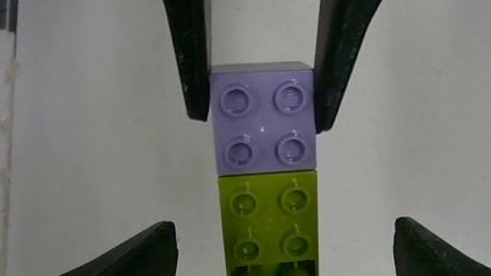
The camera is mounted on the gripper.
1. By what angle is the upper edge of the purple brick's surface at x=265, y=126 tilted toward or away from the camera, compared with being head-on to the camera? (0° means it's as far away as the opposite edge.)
10° toward
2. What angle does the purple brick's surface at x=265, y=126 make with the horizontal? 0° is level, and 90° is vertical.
29°
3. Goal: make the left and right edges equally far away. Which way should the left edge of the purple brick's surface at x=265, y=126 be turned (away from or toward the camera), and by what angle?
turn it 4° away from the camera
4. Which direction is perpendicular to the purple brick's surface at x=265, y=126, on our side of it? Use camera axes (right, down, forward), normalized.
x=0.02, y=0.20, z=-0.98
